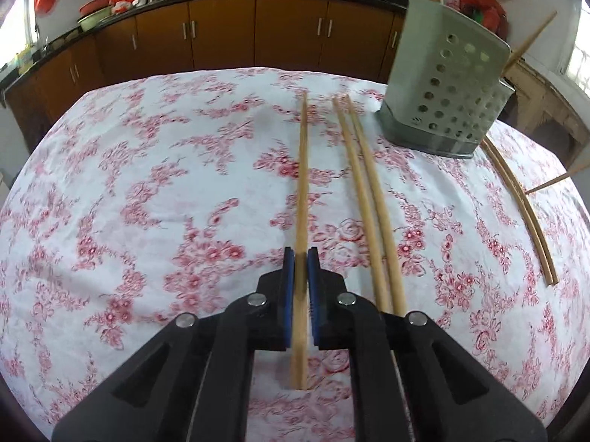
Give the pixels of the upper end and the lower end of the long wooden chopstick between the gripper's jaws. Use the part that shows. (x=304, y=92) and (x=298, y=389)
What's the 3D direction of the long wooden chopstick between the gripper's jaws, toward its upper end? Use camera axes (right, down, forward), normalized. [0.03, -0.84, 0.53]
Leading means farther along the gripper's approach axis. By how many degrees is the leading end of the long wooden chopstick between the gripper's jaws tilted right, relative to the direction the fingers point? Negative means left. 2
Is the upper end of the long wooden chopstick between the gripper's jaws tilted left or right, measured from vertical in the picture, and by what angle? right by 1°
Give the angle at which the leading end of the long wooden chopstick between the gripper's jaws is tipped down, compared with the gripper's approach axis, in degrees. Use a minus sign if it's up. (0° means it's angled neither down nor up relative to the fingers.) -37
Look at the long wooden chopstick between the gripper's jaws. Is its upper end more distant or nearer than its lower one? more distant
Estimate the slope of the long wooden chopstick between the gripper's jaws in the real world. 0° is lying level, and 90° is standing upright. 1°
